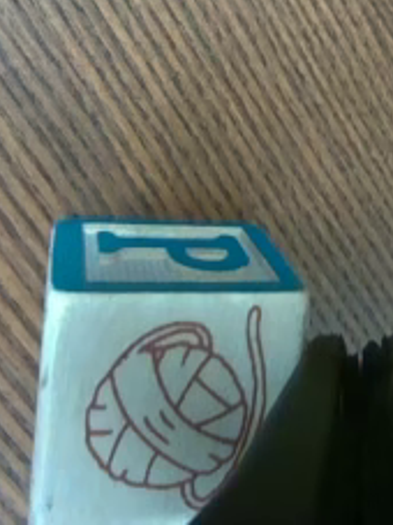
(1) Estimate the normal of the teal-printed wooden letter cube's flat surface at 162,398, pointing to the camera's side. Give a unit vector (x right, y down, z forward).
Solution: x=0.11, y=0.25, z=-0.96
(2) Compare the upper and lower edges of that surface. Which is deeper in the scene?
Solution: lower
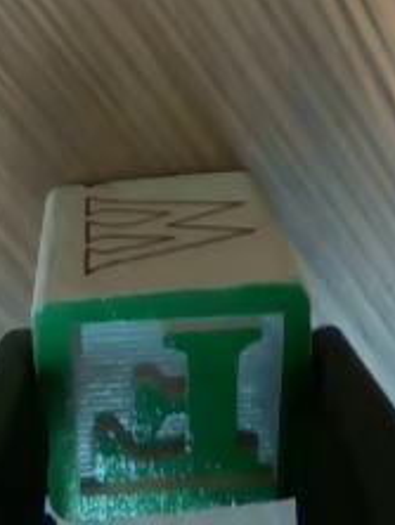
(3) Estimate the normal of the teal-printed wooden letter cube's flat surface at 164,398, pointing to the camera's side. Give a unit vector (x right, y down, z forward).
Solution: x=0.11, y=0.41, z=-0.91
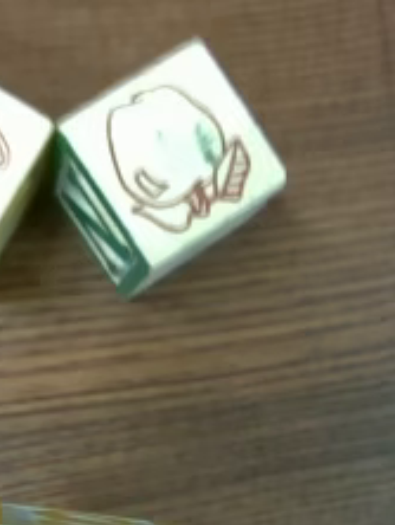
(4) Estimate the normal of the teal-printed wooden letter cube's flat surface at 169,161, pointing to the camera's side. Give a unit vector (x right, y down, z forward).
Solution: x=0.26, y=-0.21, z=-0.94
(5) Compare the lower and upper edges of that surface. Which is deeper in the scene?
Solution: upper
